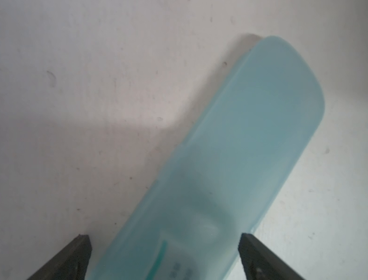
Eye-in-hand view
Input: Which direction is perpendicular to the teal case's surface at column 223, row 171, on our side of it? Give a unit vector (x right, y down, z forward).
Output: [0.40, -0.01, -0.92]
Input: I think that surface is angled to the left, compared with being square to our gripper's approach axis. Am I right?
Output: no
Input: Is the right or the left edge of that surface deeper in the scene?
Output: the right edge
